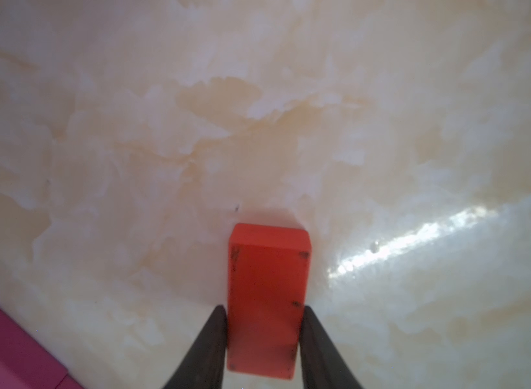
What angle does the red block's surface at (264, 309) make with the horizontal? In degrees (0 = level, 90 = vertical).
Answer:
2°.
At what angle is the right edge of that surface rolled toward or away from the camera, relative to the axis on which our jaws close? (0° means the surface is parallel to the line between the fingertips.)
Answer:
Toward the camera by 4°.
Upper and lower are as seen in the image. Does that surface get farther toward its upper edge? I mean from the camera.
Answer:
No.
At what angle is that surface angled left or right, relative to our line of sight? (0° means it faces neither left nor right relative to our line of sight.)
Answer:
Left by 5°.
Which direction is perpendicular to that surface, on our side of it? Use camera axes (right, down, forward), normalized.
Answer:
[-0.07, 0.29, -0.96]
